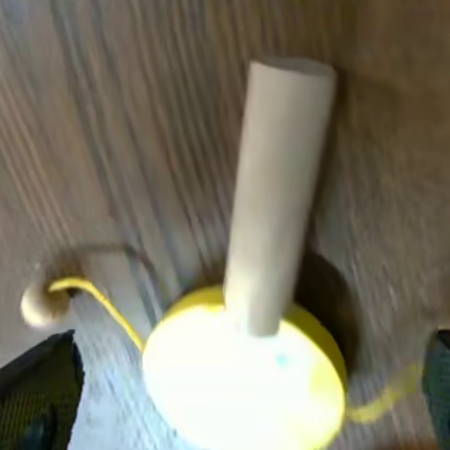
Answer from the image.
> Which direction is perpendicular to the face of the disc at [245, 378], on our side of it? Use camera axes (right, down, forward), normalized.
(-0.26, 0.49, -0.83)
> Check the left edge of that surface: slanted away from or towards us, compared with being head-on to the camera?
away from us
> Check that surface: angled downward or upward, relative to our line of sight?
downward
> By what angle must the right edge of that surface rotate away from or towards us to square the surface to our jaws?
turn it 11° away from us
